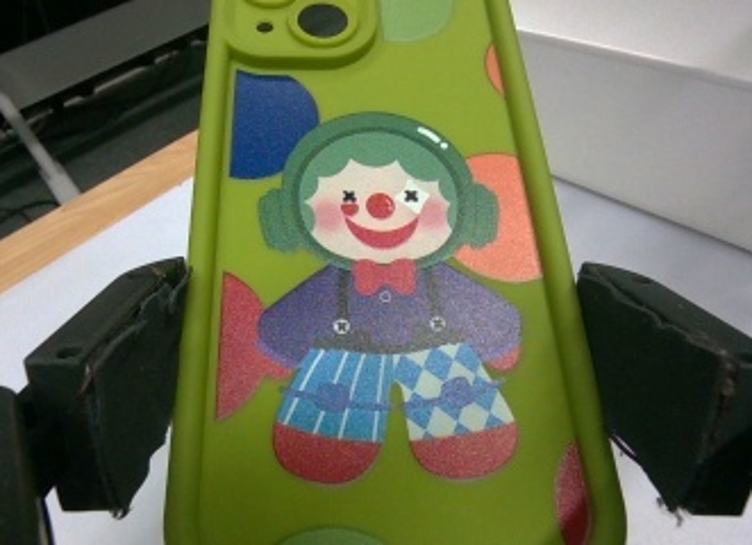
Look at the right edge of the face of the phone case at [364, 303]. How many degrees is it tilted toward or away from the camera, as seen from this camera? away by 6°
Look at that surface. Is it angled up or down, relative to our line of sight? up
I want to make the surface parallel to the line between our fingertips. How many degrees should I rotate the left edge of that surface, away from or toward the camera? turn it away from the camera by 2°
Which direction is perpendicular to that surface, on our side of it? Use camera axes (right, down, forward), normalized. [0.12, -0.37, -0.92]
